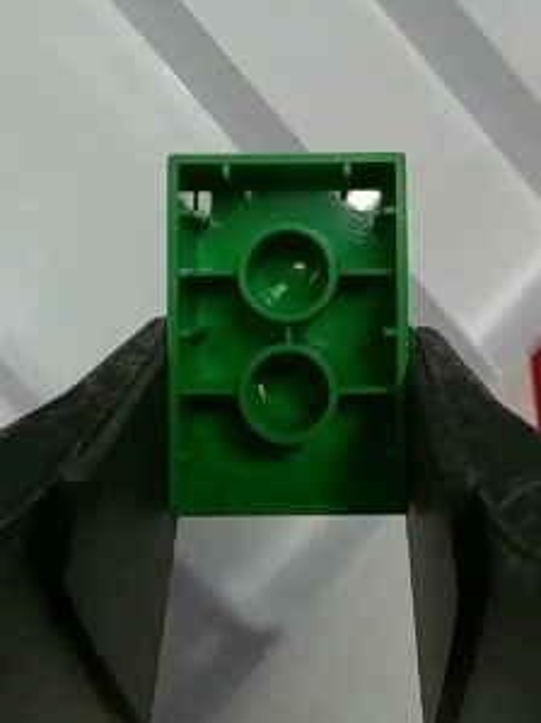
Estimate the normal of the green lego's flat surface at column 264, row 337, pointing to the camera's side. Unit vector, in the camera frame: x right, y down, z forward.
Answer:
x=-0.04, y=-0.03, z=-1.00
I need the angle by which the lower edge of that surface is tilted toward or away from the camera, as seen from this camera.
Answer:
toward the camera by 3°
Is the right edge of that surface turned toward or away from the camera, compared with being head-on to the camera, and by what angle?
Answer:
toward the camera by 3°
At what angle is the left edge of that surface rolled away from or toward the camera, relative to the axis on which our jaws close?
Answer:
toward the camera by 2°
